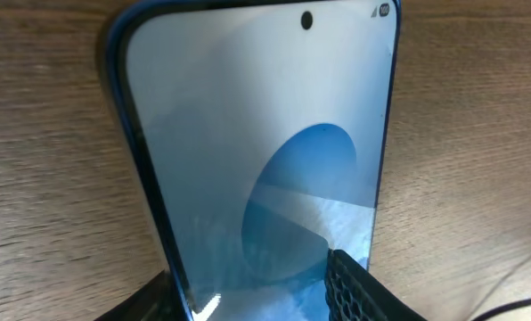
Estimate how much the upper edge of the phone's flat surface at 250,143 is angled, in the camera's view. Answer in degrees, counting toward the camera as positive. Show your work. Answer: Normal (right, down, forward): [0.38, 0.38, -0.84]
Result: 20
